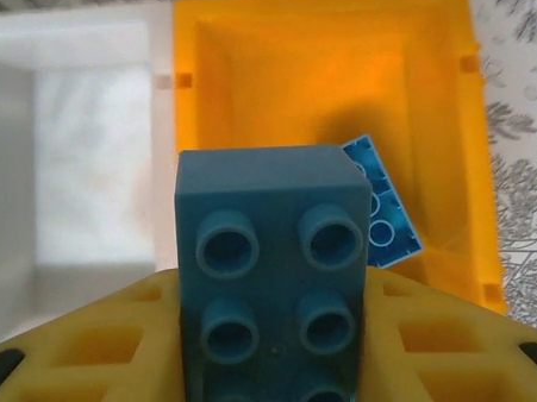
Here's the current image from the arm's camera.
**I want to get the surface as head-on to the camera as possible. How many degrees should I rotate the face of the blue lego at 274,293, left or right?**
Turn it left by 7 deg.

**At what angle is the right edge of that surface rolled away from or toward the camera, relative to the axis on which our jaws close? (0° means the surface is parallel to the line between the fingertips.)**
Away by 5 deg.

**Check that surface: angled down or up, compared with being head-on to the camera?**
Down.

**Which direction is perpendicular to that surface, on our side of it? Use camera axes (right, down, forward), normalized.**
x=0.10, y=0.35, z=-0.93

